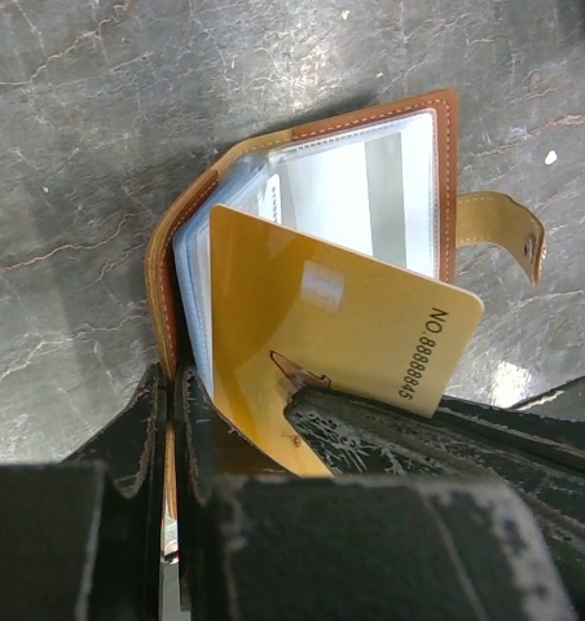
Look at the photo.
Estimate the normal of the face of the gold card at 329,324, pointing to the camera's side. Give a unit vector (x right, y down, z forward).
x=-0.46, y=0.48, z=-0.75
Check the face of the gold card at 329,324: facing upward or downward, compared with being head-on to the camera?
Down
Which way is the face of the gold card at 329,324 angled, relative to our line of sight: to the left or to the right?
Left
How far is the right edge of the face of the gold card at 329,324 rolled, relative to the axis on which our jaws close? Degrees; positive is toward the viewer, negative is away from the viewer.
38
